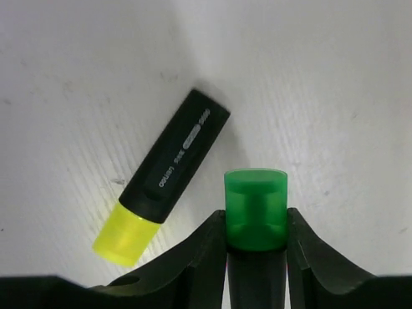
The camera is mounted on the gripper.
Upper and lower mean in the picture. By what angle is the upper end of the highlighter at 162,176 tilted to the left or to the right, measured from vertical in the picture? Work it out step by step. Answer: Ends: upper 212,100; lower 108,260
Result: 33 deg to the right
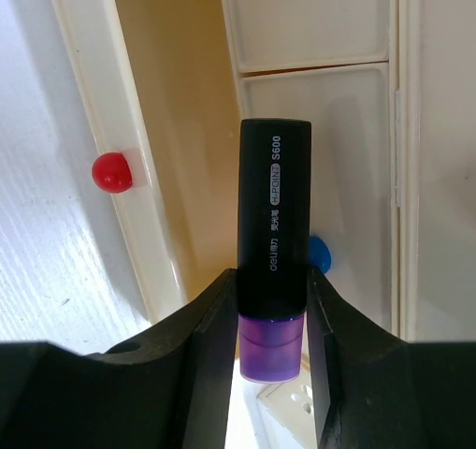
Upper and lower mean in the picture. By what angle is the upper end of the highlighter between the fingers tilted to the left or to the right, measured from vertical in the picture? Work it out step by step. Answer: Ends: upper 273,119; lower 273,383
Result: 0 deg
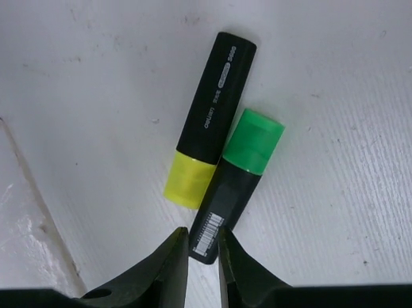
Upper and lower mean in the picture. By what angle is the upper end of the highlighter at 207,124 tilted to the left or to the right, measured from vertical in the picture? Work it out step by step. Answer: Ends: upper 238,36; lower 179,204
Result: 19 deg to the right
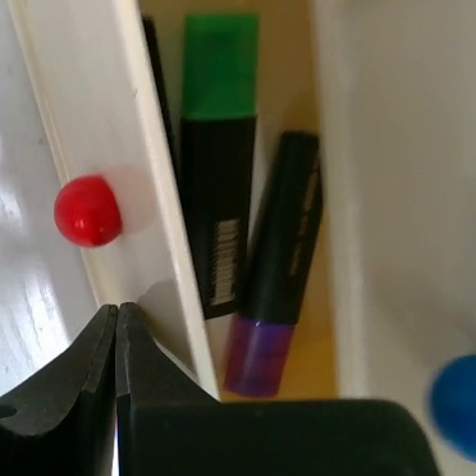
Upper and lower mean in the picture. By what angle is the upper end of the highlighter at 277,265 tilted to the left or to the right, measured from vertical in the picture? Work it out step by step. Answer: Ends: upper 306,133; lower 249,396
Result: 12 deg to the right
